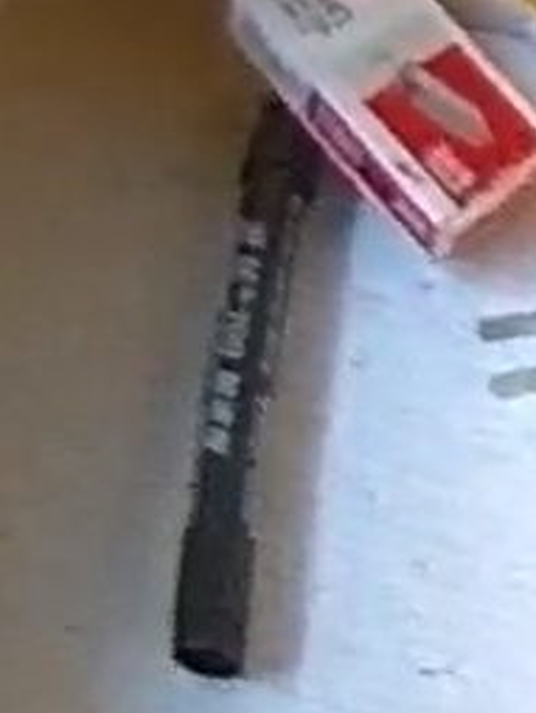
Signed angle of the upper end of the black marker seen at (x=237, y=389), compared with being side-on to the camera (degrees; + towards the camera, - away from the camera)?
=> -31
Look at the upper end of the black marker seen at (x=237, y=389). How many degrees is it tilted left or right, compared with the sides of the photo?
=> 10 deg right.
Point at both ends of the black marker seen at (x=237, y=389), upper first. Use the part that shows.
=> (x=297, y=108) and (x=200, y=673)
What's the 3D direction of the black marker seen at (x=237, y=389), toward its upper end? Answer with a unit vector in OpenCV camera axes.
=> [0.19, -0.83, 0.52]
